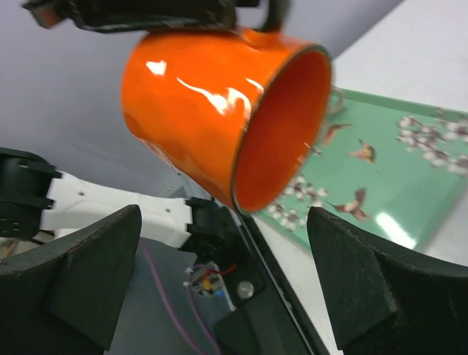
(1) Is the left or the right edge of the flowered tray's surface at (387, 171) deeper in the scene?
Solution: Left.
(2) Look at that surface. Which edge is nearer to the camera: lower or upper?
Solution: Lower.
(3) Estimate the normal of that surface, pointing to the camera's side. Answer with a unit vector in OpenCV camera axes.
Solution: [-0.54, -0.48, -0.69]
